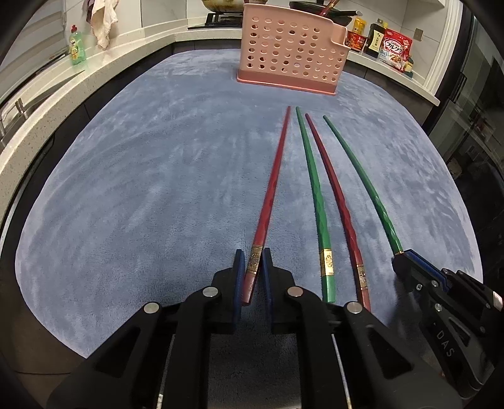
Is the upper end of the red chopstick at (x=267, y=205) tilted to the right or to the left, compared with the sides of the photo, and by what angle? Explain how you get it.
Ends: upper (x=289, y=106); lower (x=243, y=304)
Result: 13° right

